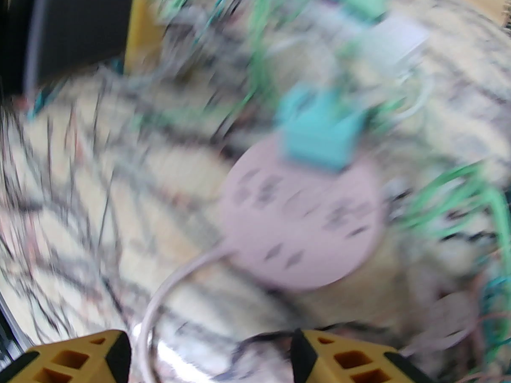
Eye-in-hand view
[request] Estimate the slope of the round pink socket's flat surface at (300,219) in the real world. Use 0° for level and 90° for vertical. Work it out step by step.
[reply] Normal (right, down, forward): [-0.15, -0.35, -0.93]
Up: [-0.14, -0.34, -0.93]
Result: 1 degree
